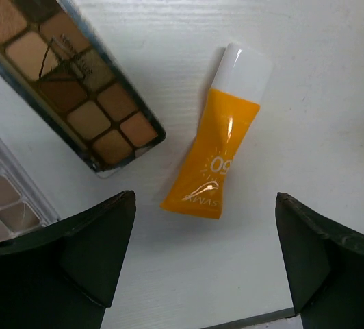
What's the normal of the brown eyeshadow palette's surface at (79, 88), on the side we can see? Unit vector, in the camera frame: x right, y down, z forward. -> x=0.14, y=0.41, z=-0.90
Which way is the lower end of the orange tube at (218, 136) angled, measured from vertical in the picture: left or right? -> Left
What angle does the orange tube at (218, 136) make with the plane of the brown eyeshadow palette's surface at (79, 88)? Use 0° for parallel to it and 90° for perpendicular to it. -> 3 deg
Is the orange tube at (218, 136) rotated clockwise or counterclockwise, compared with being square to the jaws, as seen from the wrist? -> Clockwise
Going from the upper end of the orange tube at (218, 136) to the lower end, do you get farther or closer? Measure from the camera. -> Farther
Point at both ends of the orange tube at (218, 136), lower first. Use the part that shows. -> (186, 217) and (252, 50)
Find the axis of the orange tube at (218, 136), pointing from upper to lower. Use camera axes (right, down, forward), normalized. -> x=-0.33, y=0.90, z=0.30
